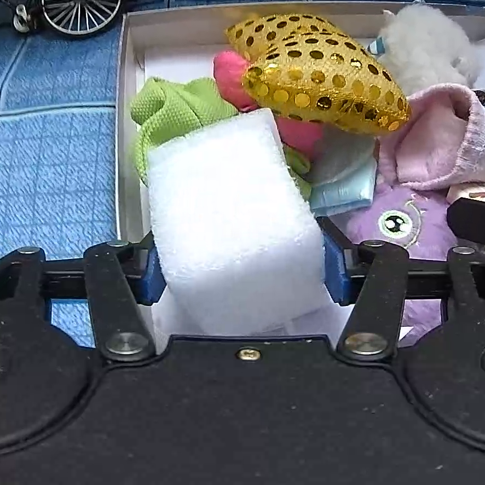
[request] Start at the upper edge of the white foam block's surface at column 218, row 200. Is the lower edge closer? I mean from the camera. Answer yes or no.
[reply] yes
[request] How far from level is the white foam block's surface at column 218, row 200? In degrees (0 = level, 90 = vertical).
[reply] 12°
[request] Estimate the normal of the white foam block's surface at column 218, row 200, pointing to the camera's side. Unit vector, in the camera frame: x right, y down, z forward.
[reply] (-0.11, -0.40, -0.91)
